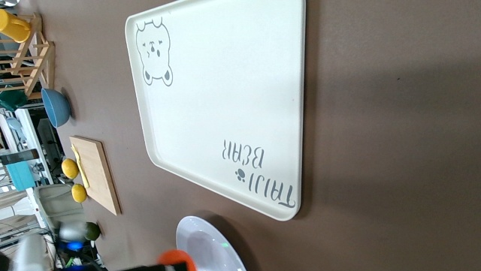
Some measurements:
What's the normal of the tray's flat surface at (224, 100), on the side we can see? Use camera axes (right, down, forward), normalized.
(-0.73, 0.21, -0.65)
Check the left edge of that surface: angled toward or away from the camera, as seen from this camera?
Away from the camera
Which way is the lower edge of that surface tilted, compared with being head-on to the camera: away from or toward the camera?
Away from the camera
